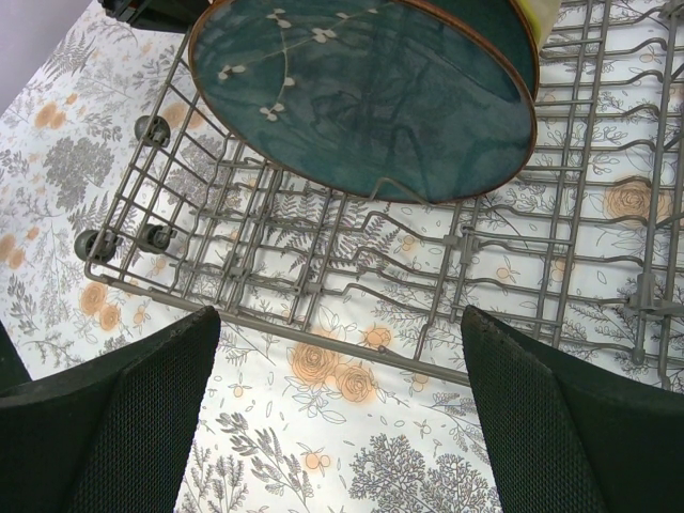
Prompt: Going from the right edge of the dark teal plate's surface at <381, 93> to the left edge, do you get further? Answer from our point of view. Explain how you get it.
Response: Normal (right, down, forward): x=-0.27, y=0.93, z=-0.25
Result: Yes.

